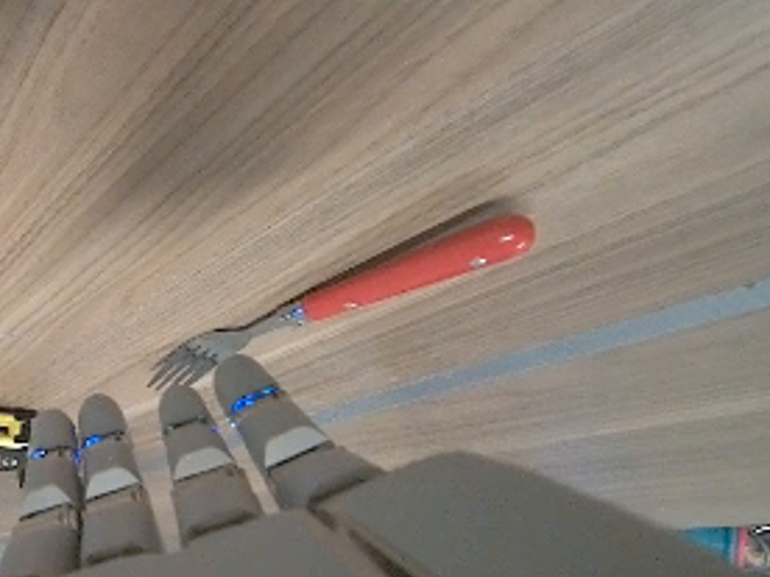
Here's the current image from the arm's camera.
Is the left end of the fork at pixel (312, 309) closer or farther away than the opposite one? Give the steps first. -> Ends: left (147, 374); right (531, 222)
Axis, right to left (right, down, forward): [-0.79, 0.30, 0.54]
Result: Farther away.
